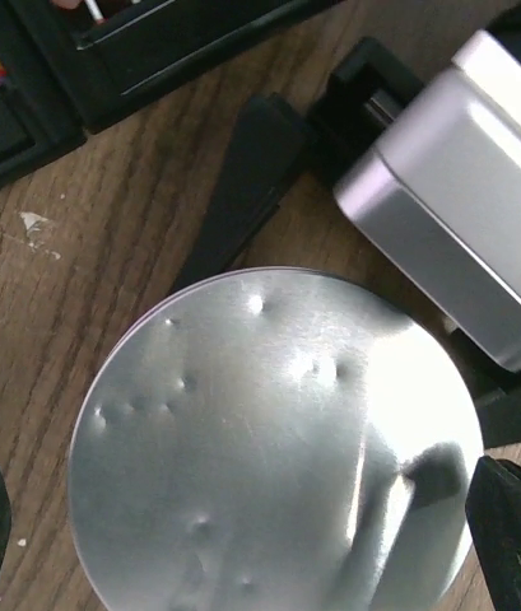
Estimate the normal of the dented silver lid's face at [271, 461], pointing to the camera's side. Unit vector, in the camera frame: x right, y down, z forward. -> [0.07, -0.02, -1.00]
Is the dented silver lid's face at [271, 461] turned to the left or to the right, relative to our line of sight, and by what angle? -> to the right by 6 degrees
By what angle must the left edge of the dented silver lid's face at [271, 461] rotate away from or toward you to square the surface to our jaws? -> turn it away from me by 2 degrees
